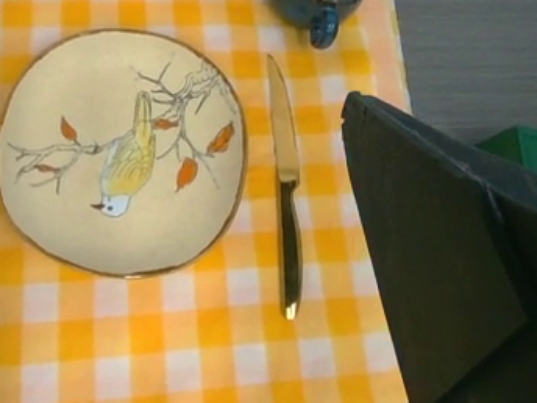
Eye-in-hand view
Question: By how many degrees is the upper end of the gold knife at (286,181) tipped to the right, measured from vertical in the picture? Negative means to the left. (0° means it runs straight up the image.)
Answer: -4

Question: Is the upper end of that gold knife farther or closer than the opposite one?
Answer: Farther.

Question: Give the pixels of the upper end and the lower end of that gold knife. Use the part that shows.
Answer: (278,54) and (294,319)

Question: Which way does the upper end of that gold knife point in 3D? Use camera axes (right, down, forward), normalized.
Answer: [-0.03, -0.98, 0.19]

